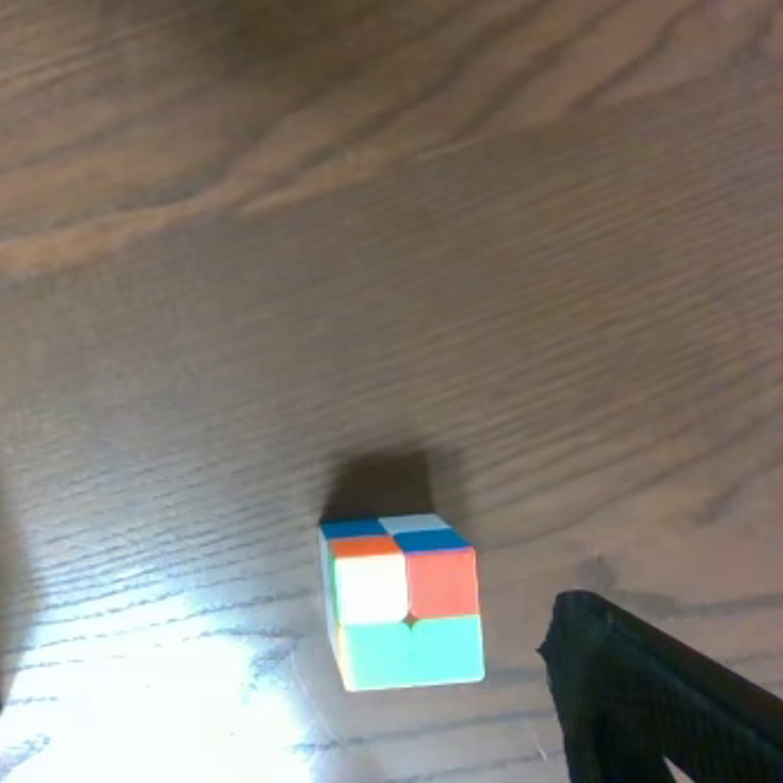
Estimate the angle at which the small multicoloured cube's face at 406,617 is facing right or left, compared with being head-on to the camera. Right by 13°
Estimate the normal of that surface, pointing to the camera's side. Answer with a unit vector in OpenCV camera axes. (0.20, 0.06, -0.98)
